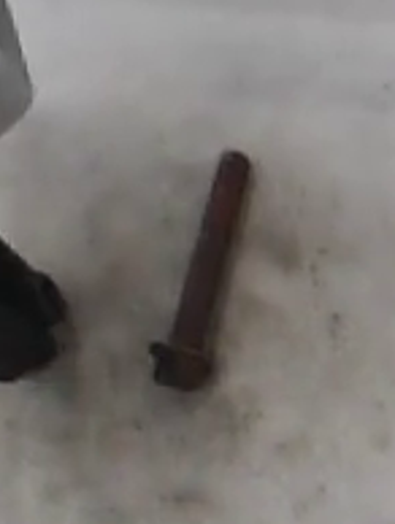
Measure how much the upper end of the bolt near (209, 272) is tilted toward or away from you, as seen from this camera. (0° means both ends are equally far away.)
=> 20 degrees away
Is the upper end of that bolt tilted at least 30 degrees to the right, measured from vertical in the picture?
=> no
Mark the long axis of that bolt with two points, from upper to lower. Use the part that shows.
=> (240, 153) and (178, 390)
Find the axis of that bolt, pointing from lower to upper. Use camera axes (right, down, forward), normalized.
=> (0.24, -0.91, 0.34)
